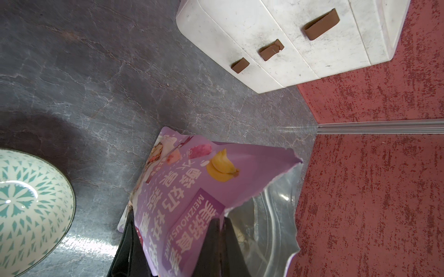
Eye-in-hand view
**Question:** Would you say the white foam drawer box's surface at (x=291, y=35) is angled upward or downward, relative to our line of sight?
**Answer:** down

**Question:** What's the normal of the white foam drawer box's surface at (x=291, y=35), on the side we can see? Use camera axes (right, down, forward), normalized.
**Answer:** x=-0.25, y=0.96, z=-0.16

